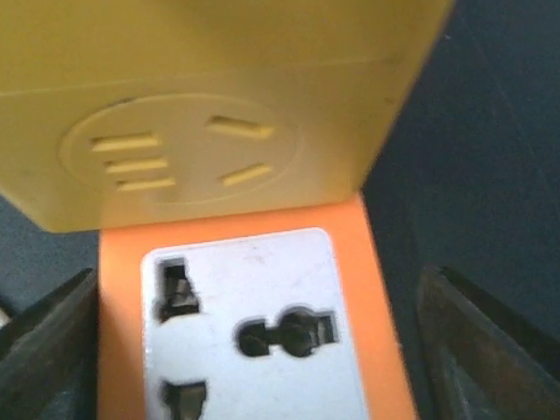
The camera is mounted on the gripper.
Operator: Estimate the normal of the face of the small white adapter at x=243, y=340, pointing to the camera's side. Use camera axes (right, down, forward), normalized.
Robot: (0.06, -0.32, -0.94)
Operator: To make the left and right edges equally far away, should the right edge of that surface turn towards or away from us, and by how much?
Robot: 0 degrees
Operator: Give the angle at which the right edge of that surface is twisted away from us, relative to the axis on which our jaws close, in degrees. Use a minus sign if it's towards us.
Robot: 2
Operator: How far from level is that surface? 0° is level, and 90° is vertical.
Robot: 1 degree
